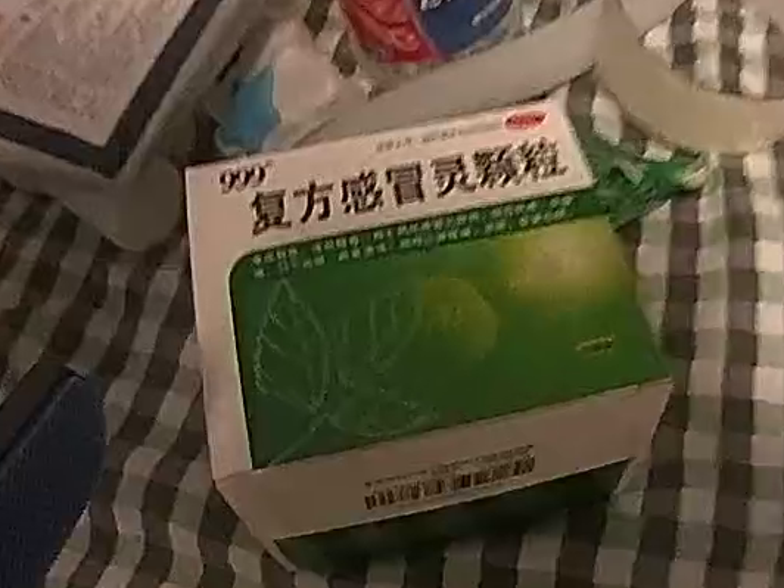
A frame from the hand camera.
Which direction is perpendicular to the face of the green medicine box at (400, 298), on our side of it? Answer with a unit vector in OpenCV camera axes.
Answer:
(-0.08, -0.51, -0.86)
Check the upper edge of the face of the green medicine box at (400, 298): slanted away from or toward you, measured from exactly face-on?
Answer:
away
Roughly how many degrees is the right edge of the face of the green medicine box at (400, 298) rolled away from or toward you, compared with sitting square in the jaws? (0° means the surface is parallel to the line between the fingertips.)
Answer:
0°
